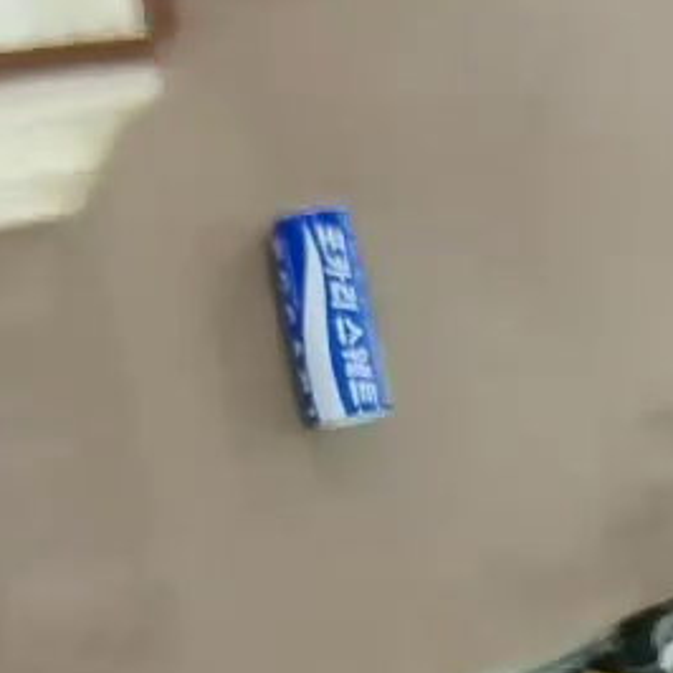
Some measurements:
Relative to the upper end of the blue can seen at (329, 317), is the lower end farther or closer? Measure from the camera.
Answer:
Closer
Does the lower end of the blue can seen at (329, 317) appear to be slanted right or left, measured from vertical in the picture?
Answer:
Right
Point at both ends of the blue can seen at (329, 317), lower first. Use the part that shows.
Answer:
(354, 423) and (304, 210)
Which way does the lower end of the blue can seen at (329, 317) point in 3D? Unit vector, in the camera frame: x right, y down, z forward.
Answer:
[0.23, 0.96, -0.16]
